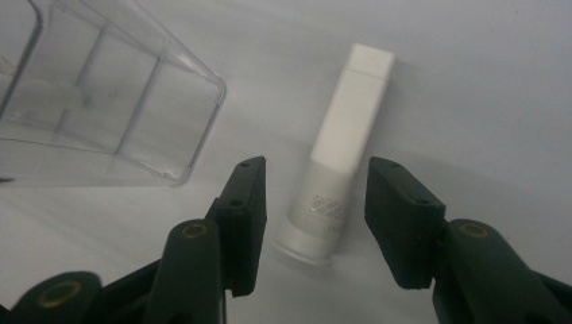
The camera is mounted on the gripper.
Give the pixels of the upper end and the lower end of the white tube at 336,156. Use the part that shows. 373,48 and 301,259
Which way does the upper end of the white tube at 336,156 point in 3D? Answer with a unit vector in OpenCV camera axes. (0.33, -0.94, 0.05)
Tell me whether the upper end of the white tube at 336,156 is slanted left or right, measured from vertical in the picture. Right
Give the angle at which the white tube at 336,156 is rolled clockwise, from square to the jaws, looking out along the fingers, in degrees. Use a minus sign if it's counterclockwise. 20
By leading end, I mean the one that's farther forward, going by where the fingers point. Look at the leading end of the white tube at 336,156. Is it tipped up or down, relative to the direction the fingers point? Up
